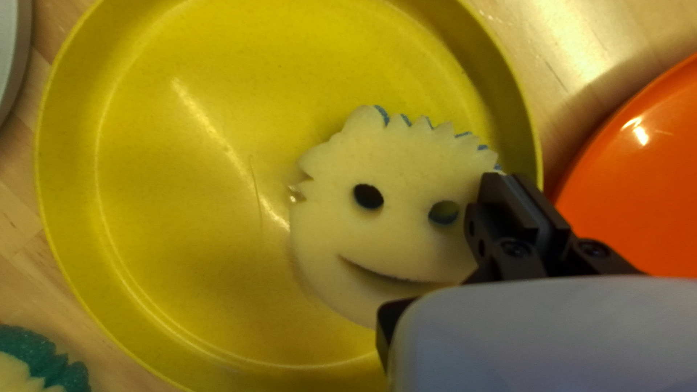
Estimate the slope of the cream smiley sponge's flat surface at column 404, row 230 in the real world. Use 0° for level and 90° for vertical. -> 15°.
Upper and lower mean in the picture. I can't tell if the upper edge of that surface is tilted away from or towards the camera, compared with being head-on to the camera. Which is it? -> Towards.
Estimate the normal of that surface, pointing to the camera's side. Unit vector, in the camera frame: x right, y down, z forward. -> x=-0.26, y=0.19, z=-0.95
